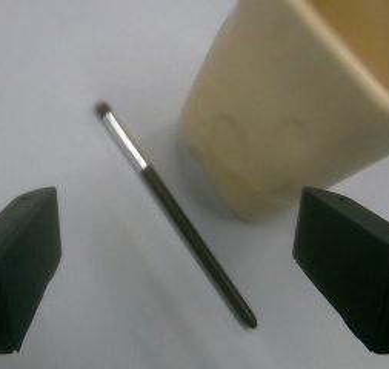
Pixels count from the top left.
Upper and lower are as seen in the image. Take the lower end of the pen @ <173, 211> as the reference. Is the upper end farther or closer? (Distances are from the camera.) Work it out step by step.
Ends: upper <99, 103>; lower <254, 328>
Axis, lower to upper (right, down, forward): [-0.57, -0.80, 0.16]
Result: farther
